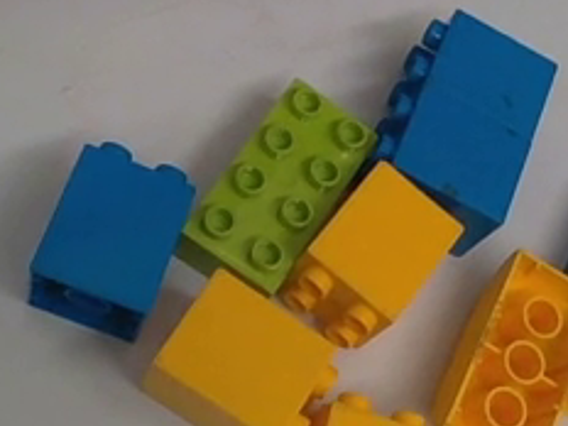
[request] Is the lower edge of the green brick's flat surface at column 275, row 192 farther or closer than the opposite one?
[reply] closer
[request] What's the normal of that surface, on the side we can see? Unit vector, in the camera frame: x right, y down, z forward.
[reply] [0.27, -0.35, -0.90]
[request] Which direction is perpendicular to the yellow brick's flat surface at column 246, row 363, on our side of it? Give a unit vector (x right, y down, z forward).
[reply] [0.23, -0.36, -0.90]
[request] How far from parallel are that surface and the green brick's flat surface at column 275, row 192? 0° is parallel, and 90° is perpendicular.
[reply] 2 degrees
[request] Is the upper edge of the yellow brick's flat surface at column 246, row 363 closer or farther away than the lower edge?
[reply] farther away
